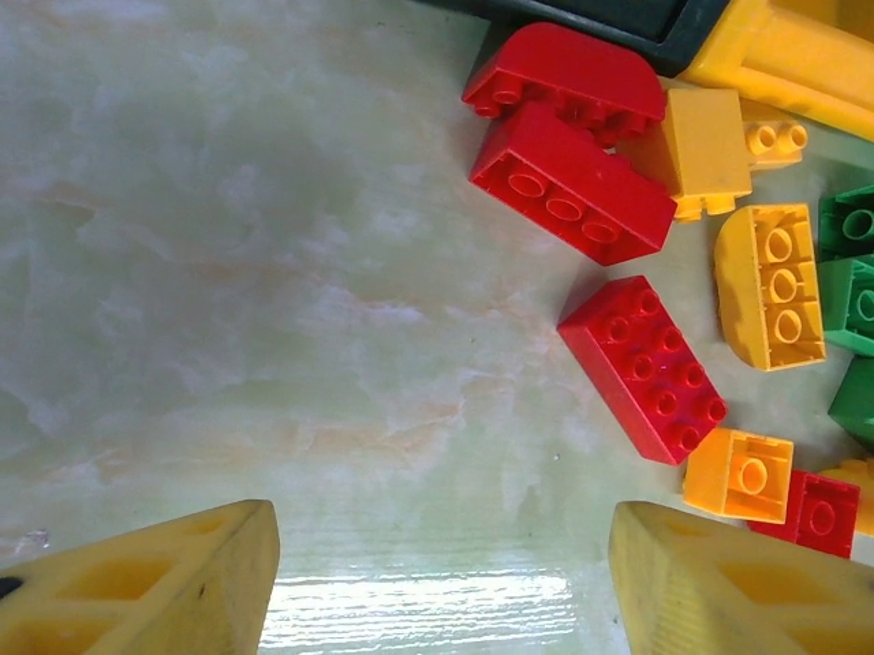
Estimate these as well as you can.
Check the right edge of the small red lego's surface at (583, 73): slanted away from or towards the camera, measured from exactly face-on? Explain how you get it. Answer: Normal (right, down, forward): (0.30, 0.03, -0.95)
Result: Away from the camera
